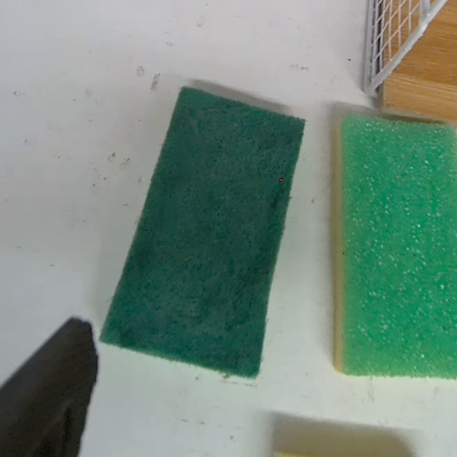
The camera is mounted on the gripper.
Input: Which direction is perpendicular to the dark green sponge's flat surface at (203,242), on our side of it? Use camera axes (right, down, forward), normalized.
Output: (0.08, -0.16, -0.98)
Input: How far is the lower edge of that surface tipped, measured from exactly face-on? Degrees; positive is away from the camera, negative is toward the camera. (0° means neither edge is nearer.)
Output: -8
